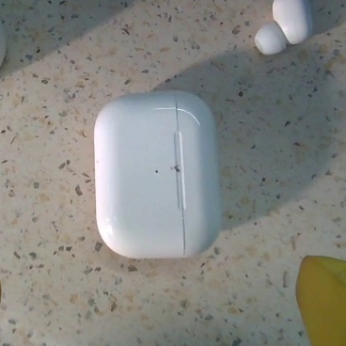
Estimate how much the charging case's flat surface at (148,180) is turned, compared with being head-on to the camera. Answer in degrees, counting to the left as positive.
7
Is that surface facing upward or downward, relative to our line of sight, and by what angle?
1° downward
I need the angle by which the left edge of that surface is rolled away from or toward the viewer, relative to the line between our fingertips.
7° away from the viewer
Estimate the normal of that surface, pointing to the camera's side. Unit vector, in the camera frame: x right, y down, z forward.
x=-0.06, y=-0.01, z=-1.00
